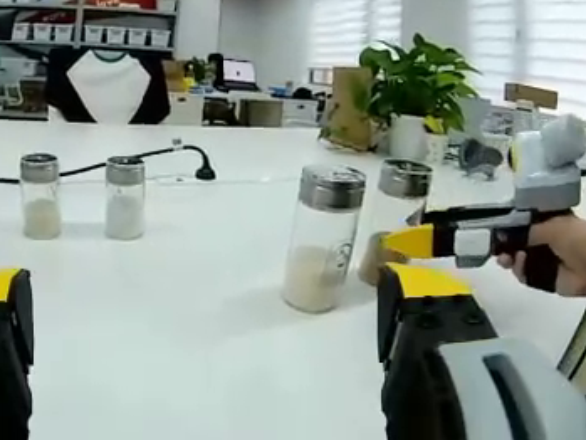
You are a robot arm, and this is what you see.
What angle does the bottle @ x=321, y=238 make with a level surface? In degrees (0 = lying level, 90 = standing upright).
88 degrees
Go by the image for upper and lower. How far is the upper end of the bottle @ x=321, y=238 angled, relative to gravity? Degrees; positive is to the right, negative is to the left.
-1
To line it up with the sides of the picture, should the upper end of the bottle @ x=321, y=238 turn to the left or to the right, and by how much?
turn it left by 11 degrees
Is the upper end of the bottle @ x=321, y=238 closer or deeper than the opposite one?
closer
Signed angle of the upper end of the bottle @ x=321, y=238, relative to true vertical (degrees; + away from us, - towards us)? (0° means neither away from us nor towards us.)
2
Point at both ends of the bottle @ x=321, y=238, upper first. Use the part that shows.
x=334, y=165 and x=305, y=310
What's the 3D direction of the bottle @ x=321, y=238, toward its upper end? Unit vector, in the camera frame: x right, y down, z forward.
x=0.13, y=-0.92, z=-0.36
